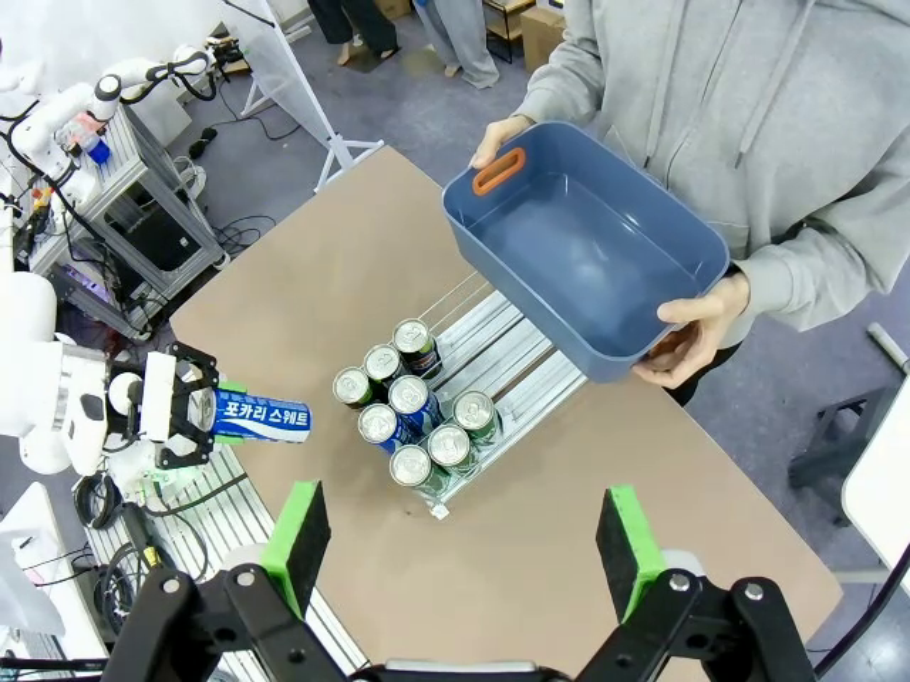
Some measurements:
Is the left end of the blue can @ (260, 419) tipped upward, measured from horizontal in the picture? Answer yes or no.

yes

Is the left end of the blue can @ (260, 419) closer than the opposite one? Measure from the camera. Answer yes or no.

yes

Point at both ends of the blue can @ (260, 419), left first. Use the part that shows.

(211, 411) and (309, 427)

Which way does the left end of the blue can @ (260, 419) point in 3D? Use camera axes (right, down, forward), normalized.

x=-0.68, y=-0.23, z=-0.70

